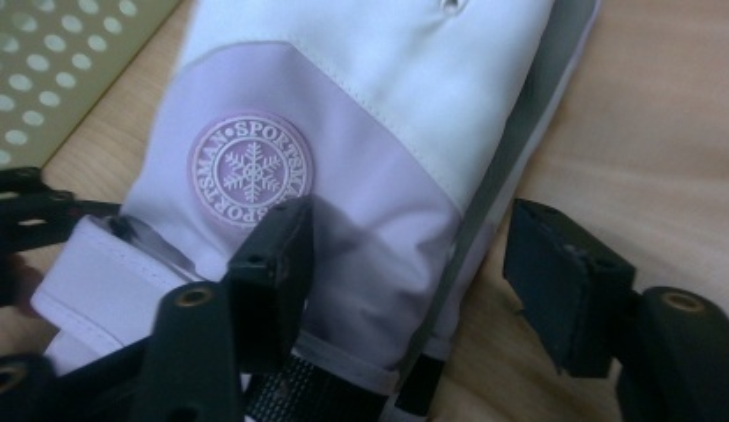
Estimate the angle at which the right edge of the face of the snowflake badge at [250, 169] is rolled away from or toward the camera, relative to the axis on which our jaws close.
1° toward

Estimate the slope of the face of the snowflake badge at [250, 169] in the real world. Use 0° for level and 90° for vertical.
34°

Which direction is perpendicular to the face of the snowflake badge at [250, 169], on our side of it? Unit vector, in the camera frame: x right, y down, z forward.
x=-0.04, y=0.09, z=-1.00

